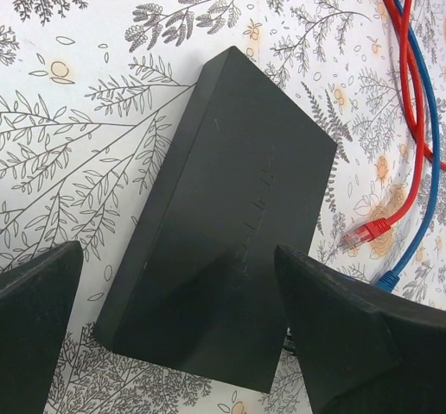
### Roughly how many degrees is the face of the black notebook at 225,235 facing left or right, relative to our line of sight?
40 deg right

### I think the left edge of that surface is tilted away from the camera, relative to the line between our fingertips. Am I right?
no

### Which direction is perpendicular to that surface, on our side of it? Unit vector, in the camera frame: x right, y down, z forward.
(0.63, -0.04, -0.77)

